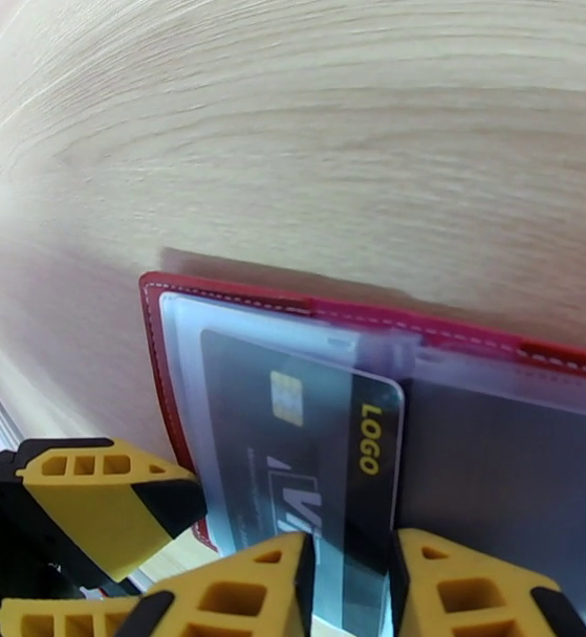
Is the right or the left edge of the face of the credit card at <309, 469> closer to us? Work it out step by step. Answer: Normal (right, down, forward): x=-0.62, y=0.21, z=-0.76
Result: the right edge
